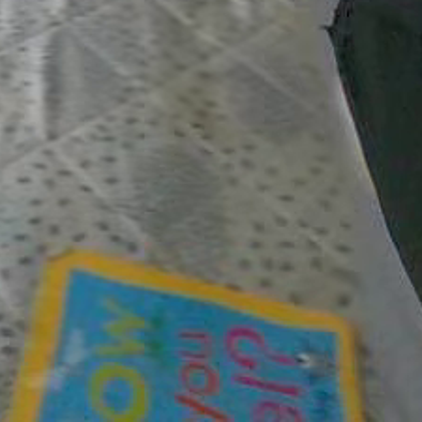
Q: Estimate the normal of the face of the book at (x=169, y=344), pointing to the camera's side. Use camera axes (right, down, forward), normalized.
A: x=0.24, y=-0.58, z=-0.78
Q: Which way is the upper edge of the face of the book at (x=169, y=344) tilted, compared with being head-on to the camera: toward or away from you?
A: away
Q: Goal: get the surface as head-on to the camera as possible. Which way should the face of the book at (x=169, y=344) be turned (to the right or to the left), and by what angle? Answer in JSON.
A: {"turn": "left", "degrees": 13}
